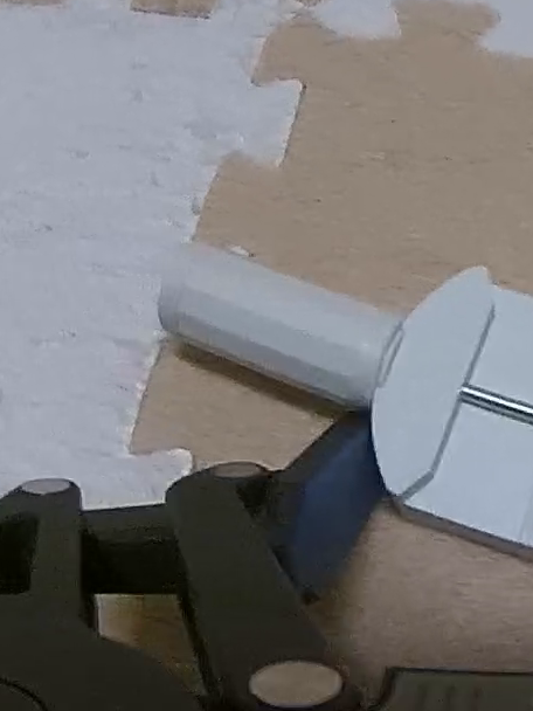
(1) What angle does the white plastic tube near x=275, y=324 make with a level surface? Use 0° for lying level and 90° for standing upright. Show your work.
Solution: Ends: right x=386, y=370; left x=165, y=275
Axis, left to right (right, down, forward): (0.79, 0.34, -0.50)
Up: (-0.20, -0.34, -0.92)
Result: 11 degrees
